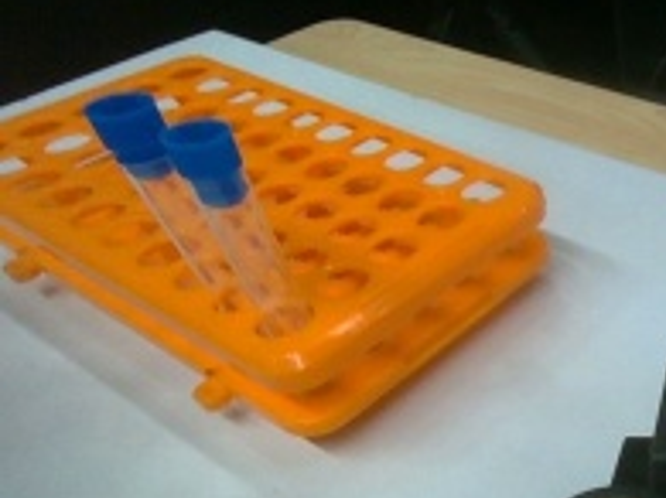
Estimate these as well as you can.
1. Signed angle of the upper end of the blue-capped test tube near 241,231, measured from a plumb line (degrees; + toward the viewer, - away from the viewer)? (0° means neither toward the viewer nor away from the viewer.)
2
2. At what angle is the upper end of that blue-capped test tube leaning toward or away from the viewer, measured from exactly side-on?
Toward the viewer by 31 degrees
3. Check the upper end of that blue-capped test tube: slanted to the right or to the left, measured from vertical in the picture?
To the left
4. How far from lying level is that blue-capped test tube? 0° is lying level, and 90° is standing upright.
87 degrees
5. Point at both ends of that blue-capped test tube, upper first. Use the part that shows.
189,121 and 289,332
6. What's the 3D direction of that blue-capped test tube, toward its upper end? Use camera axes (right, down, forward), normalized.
[-0.25, -0.80, -0.55]
